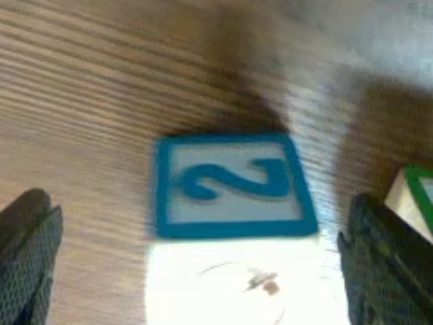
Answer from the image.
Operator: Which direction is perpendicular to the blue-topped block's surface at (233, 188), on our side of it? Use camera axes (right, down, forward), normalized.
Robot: (0.02, -0.73, -0.68)
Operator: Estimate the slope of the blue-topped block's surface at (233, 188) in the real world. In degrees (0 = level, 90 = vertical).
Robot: 84°
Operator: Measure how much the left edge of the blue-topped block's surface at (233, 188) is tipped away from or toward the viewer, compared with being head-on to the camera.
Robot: toward by 3°
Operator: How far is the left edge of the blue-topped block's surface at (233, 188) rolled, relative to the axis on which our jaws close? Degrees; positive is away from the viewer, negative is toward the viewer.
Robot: 0
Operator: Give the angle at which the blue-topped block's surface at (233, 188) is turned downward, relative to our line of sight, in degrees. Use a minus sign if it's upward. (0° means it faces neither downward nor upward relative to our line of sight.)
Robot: -45
